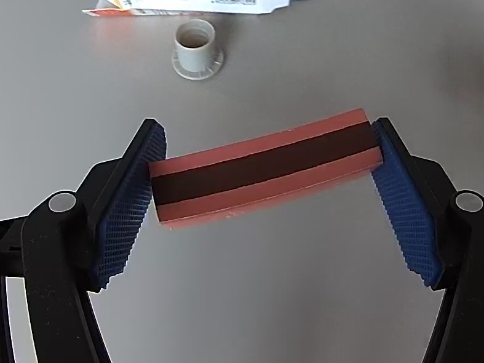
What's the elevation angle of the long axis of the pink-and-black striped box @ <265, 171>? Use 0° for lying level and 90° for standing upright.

5°

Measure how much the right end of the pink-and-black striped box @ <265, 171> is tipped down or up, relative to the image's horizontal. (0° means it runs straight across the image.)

16° up

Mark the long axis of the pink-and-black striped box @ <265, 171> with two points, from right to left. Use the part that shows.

<376, 135> and <151, 198>

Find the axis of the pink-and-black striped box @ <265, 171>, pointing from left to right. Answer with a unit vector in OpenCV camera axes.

x=0.96, y=-0.27, z=-0.01

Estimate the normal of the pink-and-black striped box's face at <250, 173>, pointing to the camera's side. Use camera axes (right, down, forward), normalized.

x=-0.04, y=-0.14, z=-0.99

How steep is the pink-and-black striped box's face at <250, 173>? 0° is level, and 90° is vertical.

10°

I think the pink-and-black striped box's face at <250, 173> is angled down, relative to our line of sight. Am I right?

no

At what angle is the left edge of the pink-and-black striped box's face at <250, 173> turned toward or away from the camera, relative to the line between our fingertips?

0°

